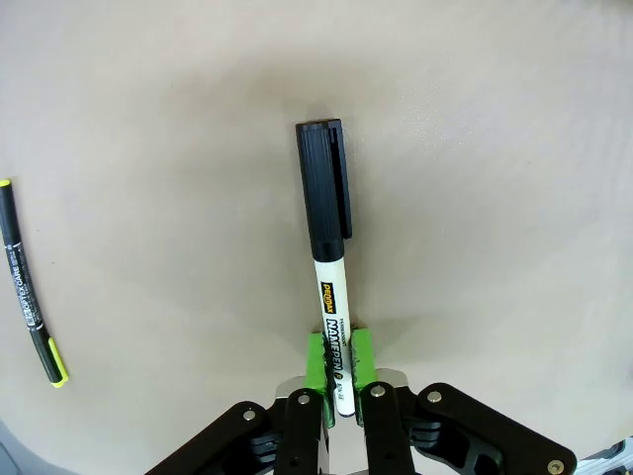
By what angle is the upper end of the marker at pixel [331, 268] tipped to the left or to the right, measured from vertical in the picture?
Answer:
to the left by 6 degrees
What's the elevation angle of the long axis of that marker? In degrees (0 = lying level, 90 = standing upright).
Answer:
0 degrees
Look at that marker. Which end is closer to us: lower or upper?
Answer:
the upper end
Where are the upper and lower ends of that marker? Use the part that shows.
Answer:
[315, 121] and [345, 416]
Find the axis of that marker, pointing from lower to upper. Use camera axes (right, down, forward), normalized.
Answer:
[-0.11, -0.93, -0.34]
